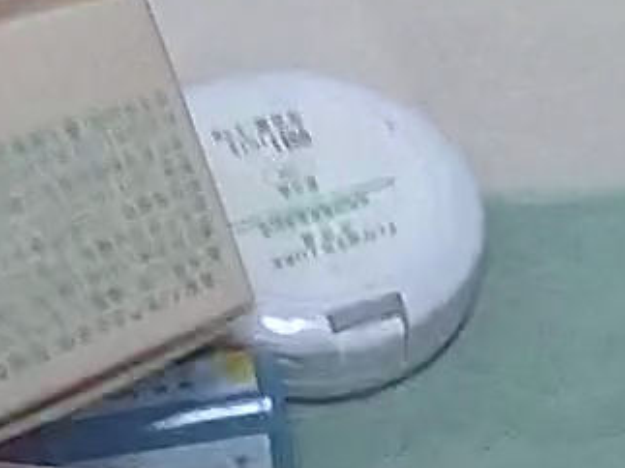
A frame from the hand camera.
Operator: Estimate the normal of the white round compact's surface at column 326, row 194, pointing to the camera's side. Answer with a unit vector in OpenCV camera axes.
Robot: [0.07, -0.65, -0.76]
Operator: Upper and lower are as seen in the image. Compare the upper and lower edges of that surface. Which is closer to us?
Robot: Lower
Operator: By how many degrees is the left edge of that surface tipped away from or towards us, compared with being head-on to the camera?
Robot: 6° towards
